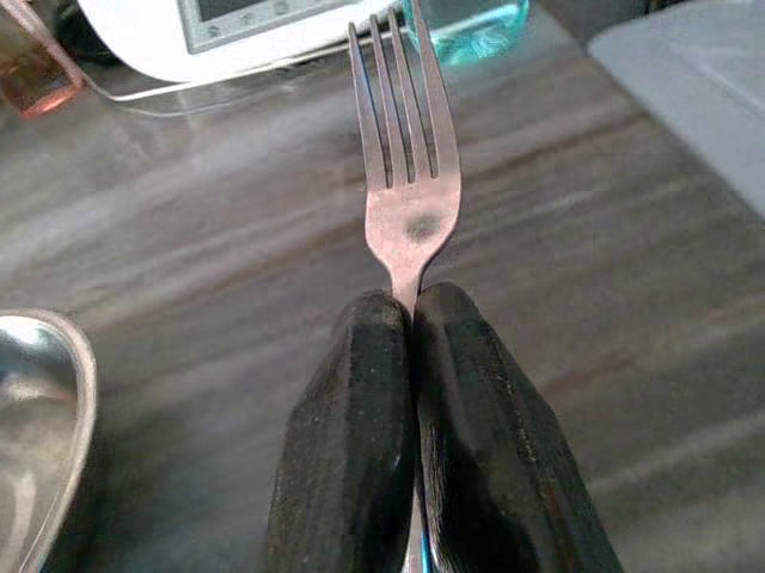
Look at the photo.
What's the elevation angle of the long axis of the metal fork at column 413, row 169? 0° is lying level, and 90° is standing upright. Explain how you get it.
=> Ends: lower column 396, row 315; upper column 432, row 1
Axis, upper to lower (right, down, forward): (-0.12, 0.90, -0.42)
Up: (-0.28, -0.62, -0.73)
Result: 13 degrees.
